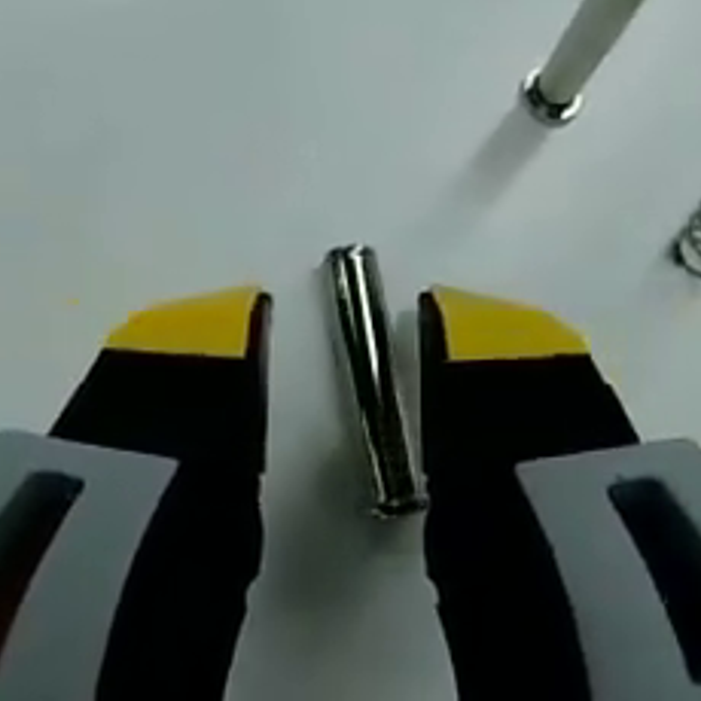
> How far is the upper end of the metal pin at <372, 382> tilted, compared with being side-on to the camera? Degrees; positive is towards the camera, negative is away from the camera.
-2
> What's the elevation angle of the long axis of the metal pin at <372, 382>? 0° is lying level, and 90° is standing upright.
1 degree
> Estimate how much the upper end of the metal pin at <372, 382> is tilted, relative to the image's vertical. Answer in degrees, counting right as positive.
-11
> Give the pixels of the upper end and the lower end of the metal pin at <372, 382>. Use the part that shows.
<347, 245> and <399, 517>
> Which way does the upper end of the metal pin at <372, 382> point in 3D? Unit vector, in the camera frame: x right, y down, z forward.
(-0.17, -0.98, 0.09)
